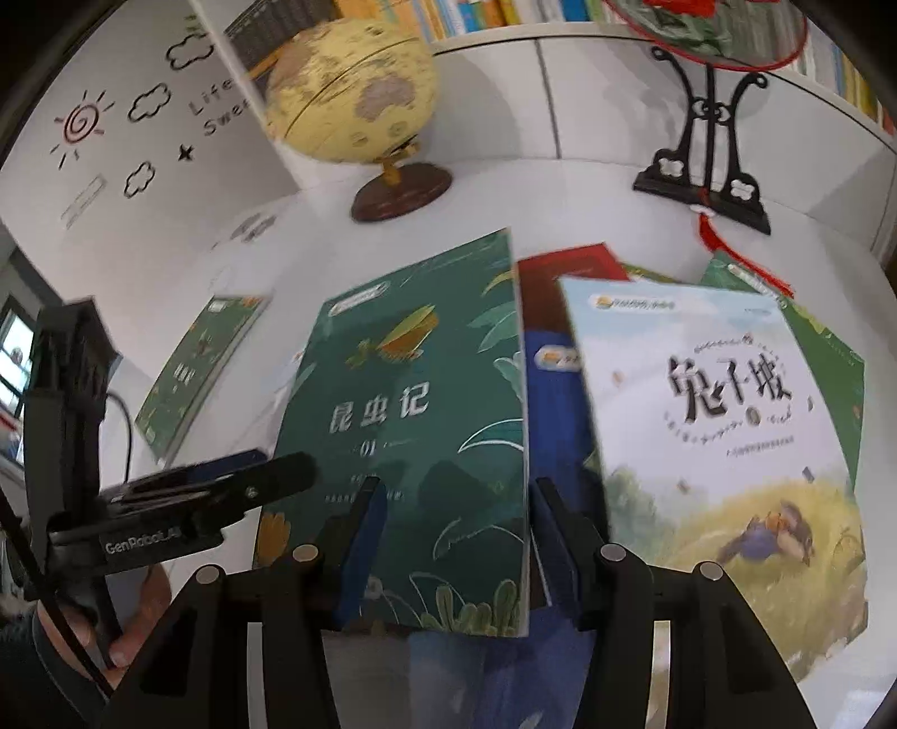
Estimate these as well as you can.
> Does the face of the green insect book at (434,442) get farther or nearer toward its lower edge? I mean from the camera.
nearer
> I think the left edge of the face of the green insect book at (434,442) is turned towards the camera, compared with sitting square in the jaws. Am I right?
no
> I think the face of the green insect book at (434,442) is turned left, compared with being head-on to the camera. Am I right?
yes
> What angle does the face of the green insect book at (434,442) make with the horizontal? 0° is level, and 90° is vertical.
11 degrees
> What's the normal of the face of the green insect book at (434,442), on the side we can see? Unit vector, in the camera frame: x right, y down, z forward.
x=-0.45, y=-0.58, z=-0.68
